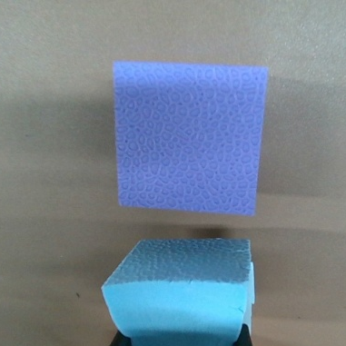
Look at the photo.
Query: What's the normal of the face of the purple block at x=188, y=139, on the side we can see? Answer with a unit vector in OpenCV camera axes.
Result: (-0.20, 0.26, -0.94)
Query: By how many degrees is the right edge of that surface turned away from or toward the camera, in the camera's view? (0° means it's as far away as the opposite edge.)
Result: Toward the camera by 9°
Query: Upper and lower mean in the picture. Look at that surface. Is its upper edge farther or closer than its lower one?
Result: Closer
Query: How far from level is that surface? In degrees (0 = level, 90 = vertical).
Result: 2°
